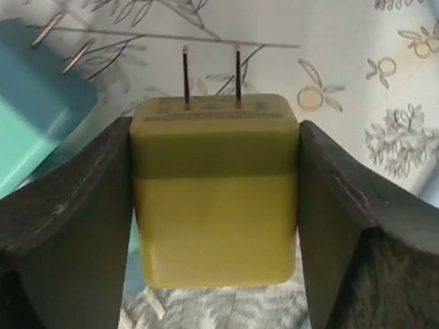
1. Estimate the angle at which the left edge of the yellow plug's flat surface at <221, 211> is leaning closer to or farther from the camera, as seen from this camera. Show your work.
Normal (right, down, forward): (0.00, 0.45, -0.89)
Result: 1 degree closer to the camera.
